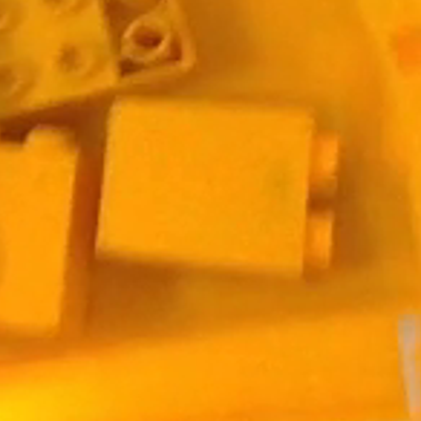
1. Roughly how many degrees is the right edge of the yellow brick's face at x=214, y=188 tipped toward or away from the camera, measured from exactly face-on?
Toward the camera by 5 degrees.
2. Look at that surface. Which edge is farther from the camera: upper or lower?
The upper edge.
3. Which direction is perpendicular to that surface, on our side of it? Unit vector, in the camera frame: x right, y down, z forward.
[-0.09, -0.17, -0.98]
